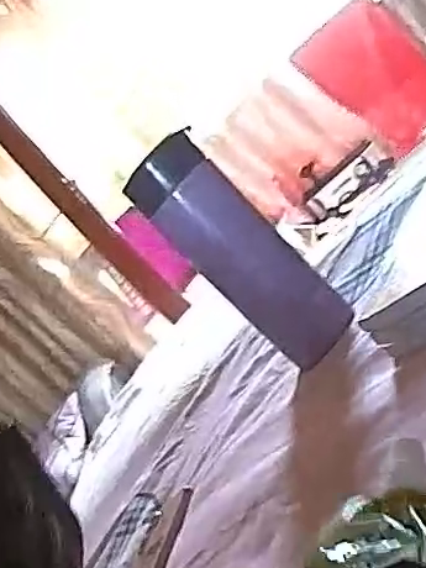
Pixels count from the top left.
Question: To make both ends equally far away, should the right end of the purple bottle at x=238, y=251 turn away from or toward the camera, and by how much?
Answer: Turn it 2 degrees toward the camera.

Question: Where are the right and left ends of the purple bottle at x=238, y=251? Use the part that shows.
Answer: x=335, y=344 and x=146, y=157

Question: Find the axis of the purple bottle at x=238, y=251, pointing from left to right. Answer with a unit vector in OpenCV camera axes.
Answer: x=0.74, y=0.67, z=0.03

